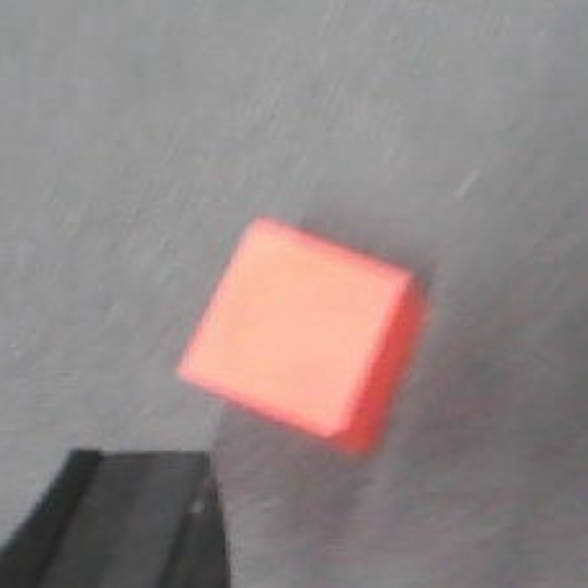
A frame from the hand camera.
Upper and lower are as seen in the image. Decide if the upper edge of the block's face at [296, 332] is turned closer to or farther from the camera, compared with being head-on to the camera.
Farther

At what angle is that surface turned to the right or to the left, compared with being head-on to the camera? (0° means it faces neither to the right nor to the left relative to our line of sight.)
10° left

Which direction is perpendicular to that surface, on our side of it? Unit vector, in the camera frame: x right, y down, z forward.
[-0.18, -0.27, -0.95]

